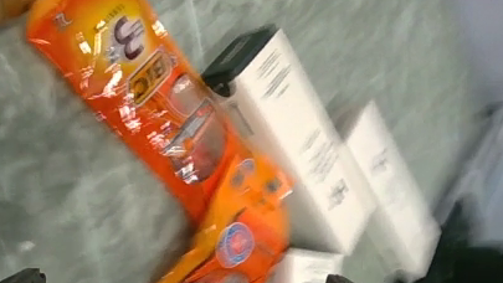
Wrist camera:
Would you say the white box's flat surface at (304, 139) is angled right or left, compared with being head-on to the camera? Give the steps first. Normal (right, down, forward): [0.72, -0.11, -0.69]
Result: right
